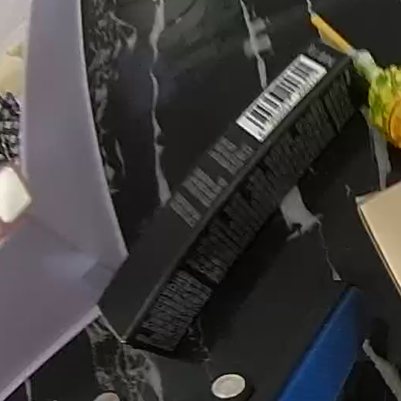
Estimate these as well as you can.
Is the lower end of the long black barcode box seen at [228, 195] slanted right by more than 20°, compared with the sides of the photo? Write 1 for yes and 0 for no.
0

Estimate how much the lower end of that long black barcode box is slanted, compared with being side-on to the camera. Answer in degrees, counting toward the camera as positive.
4

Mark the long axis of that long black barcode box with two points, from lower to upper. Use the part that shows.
[124, 340] and [351, 62]

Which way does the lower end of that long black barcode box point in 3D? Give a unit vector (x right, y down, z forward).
x=-0.66, y=0.75, z=-0.01

